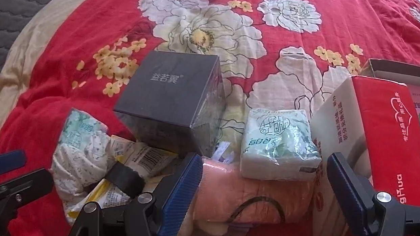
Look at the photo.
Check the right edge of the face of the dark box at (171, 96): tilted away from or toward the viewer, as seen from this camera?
toward
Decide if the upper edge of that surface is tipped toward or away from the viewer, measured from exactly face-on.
away
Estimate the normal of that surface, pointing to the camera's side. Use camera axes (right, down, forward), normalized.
x=-0.17, y=-0.51, z=-0.84
